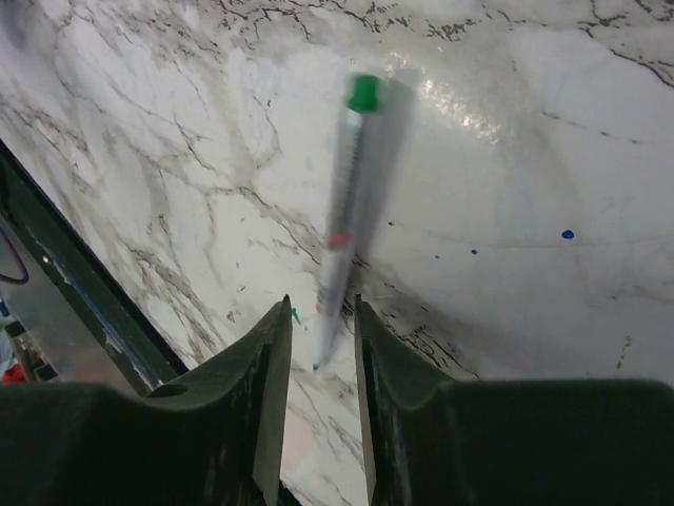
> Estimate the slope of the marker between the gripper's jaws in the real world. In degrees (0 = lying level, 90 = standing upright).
0°
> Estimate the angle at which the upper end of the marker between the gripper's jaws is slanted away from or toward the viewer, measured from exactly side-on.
36° toward
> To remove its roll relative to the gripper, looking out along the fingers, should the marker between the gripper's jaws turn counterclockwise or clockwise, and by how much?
turn it 8° CCW
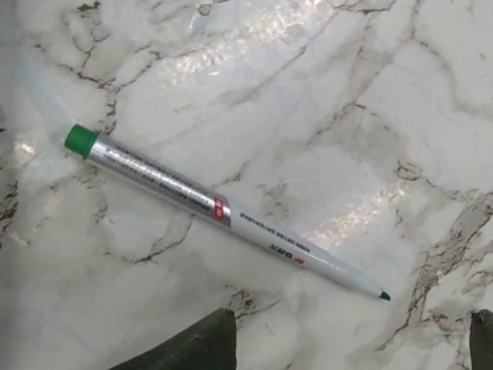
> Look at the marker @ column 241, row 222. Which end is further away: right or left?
right
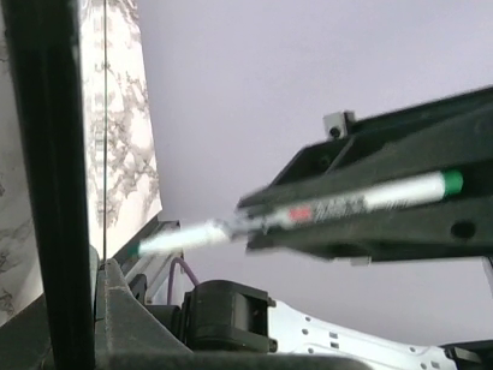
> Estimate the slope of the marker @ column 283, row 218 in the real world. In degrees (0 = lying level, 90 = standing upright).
75°
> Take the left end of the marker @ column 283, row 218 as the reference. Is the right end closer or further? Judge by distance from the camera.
further
